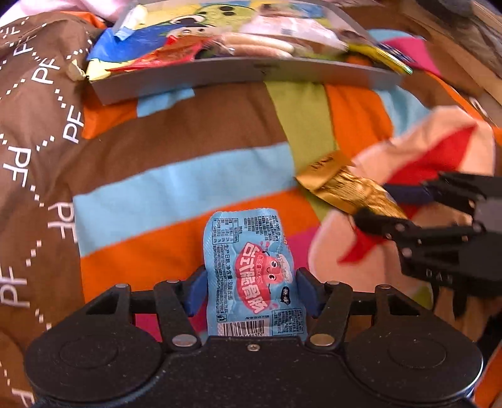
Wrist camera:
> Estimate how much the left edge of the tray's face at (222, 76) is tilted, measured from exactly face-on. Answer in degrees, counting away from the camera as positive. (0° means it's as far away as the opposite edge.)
-9
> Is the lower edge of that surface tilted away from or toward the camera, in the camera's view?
away from the camera
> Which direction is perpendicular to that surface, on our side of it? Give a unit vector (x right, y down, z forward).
[0.15, 0.98, -0.15]
